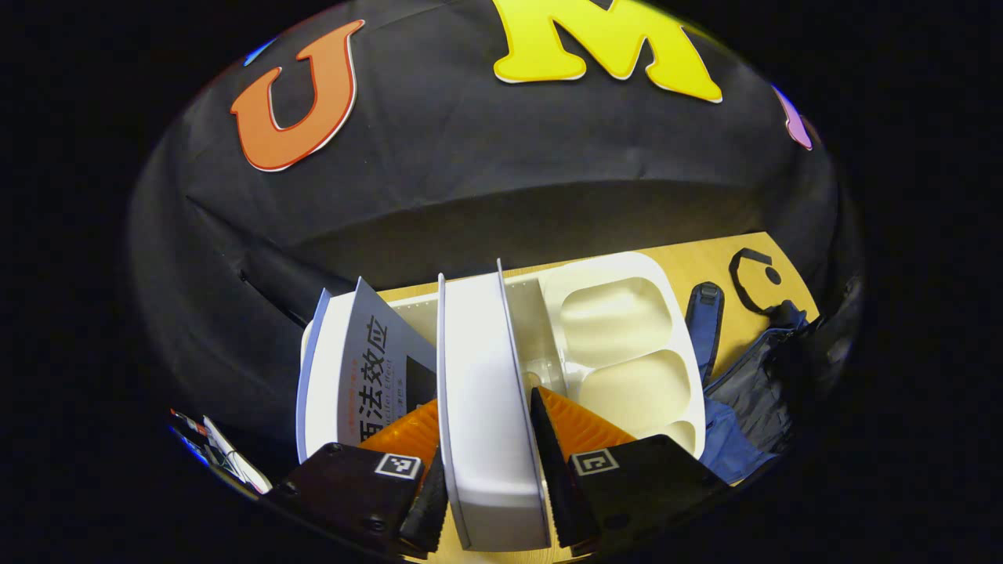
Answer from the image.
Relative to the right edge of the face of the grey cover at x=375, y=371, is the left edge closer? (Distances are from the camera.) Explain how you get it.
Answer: Normal (right, down, forward): [0.97, -0.22, -0.08]
Result: Yes
